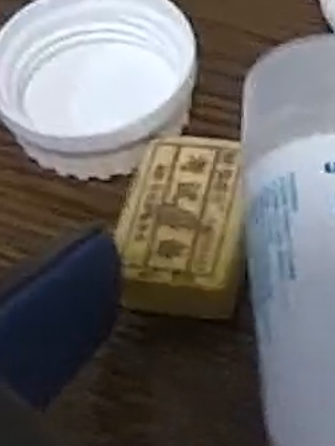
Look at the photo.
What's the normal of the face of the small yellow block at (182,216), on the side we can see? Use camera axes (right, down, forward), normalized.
x=-0.12, y=-0.61, z=-0.78
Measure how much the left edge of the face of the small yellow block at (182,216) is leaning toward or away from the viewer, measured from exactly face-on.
8 degrees away.
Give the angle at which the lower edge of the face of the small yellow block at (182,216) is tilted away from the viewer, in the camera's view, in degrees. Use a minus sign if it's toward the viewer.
-38
